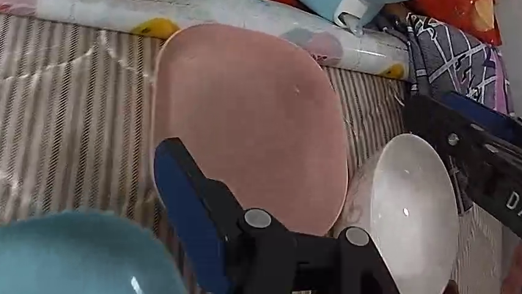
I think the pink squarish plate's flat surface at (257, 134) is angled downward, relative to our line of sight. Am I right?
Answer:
No
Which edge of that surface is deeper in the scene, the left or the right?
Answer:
The right edge
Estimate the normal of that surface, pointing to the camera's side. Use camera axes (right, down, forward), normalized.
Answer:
[0.53, -0.34, -0.78]
